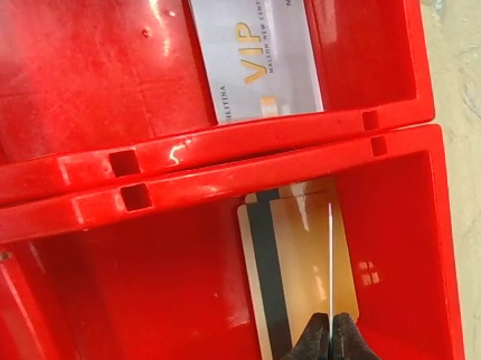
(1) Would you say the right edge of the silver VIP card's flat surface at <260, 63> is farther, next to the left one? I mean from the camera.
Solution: yep
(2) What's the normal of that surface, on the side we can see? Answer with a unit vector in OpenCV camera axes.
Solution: (0.33, -0.02, -0.94)
